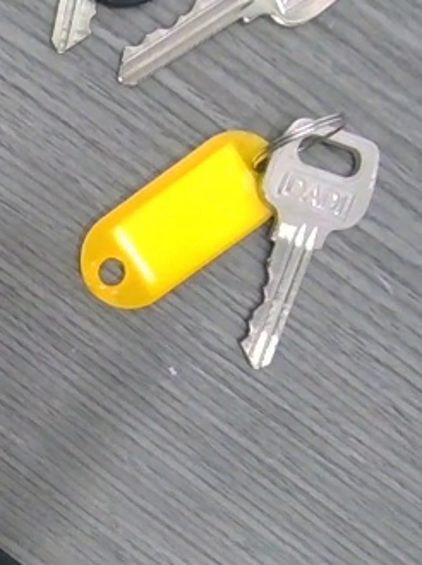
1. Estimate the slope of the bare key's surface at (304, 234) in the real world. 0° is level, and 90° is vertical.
7 deg
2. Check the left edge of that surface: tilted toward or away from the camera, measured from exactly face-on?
Toward
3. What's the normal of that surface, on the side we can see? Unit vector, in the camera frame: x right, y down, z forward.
(0.47, 0.03, -0.88)
